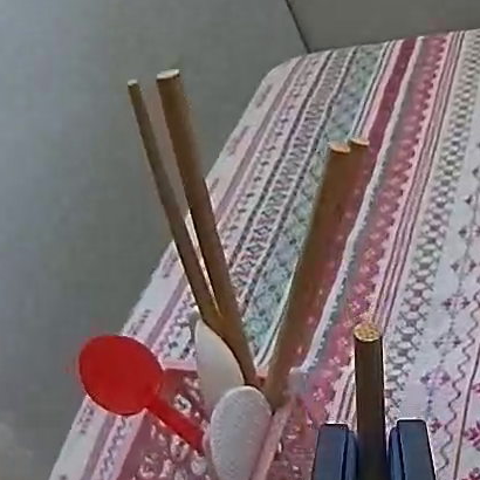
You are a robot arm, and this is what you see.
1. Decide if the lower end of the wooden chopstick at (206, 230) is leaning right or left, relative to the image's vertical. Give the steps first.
Ends: lower (251, 388); upper (166, 71)
Result: Right
